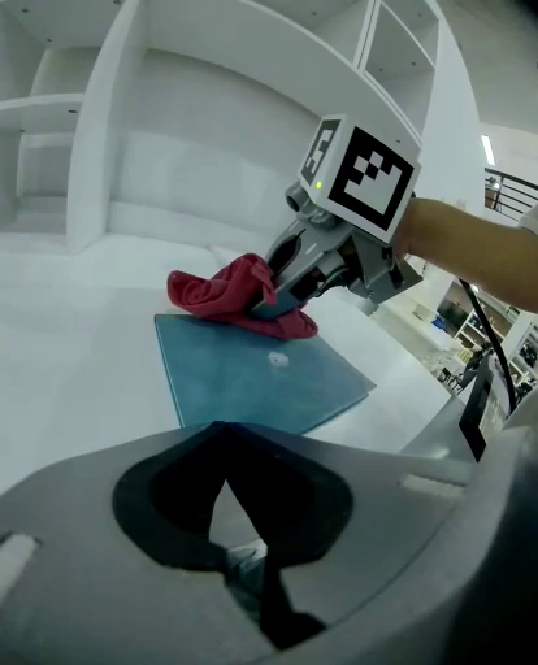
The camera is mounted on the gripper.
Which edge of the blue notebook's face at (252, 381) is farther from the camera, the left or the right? Right.
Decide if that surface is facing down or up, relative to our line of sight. Up.
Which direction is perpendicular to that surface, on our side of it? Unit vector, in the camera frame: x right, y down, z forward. (0.39, -0.80, -0.46)
